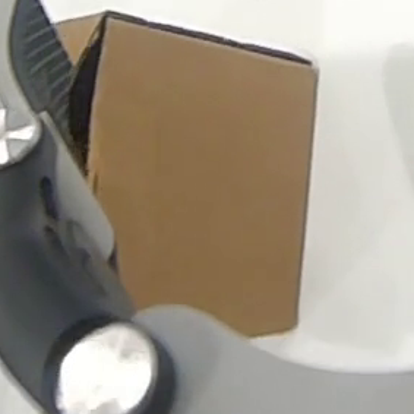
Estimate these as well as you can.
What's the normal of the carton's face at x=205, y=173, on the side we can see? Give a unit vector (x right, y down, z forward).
[0.59, 0.09, -0.80]
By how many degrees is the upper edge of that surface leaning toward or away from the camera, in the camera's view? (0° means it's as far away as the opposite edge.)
toward by 4 degrees
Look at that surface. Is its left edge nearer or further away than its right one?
nearer
